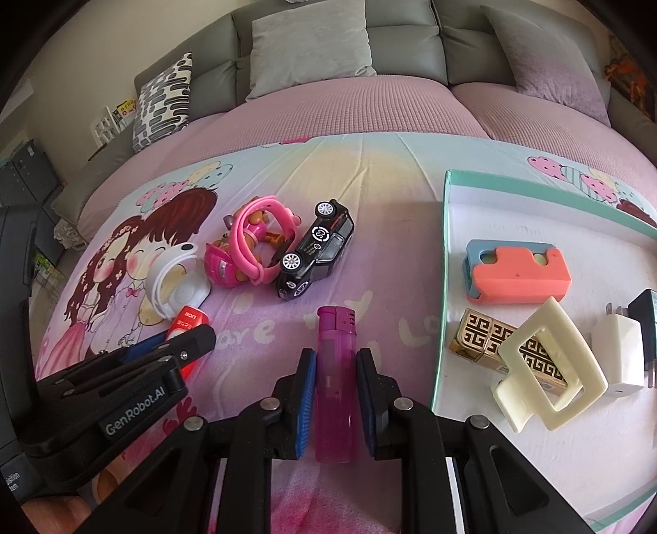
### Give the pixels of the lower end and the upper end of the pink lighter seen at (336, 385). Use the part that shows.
(336, 462) and (335, 306)

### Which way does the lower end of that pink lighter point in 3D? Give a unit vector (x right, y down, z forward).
(-0.01, 0.86, -0.51)

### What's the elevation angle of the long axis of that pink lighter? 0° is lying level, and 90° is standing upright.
6°

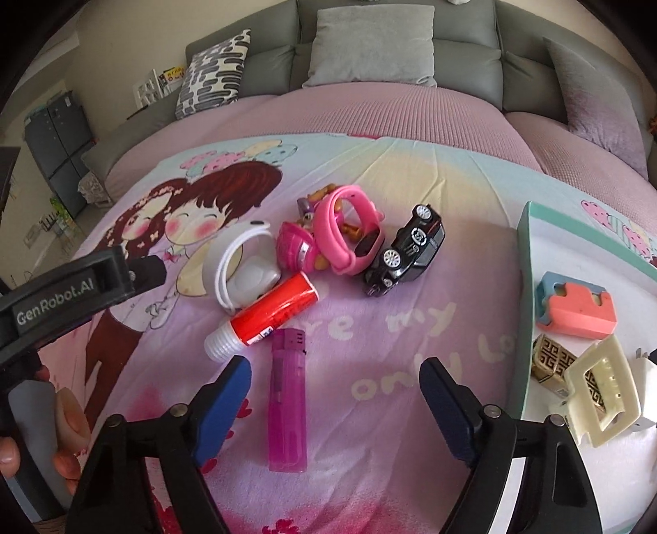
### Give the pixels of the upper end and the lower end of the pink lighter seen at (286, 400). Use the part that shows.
(289, 328) and (287, 472)

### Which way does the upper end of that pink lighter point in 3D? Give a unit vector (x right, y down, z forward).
(-0.03, -0.77, 0.63)

